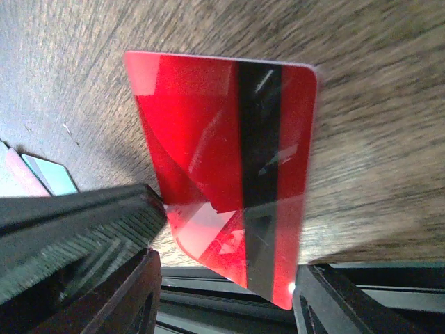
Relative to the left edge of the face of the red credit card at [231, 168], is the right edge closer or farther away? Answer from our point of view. closer
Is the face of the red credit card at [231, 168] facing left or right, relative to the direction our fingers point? left
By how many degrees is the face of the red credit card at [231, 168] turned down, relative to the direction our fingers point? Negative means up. 13
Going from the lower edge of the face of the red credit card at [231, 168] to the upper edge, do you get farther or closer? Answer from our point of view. closer
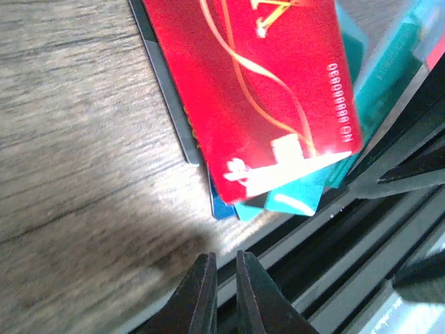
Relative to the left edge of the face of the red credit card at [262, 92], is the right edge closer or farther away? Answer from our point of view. farther away
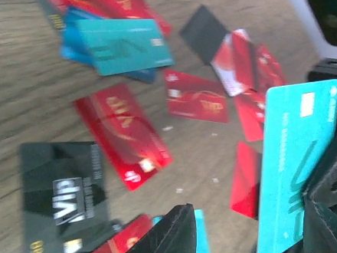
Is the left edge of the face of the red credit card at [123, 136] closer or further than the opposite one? closer
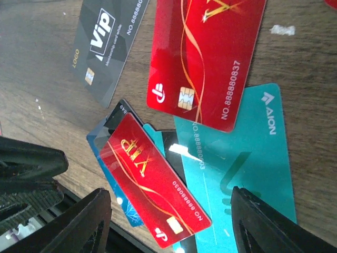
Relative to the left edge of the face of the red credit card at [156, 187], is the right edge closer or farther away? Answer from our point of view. closer
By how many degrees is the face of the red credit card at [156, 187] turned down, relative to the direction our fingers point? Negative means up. -10
